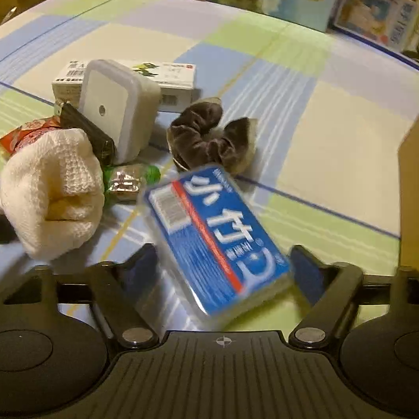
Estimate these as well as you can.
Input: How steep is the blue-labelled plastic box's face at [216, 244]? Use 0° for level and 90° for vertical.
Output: 2 deg
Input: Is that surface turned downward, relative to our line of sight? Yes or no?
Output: No
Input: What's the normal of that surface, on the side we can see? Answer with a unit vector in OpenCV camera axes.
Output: [0.05, -0.52, -0.85]
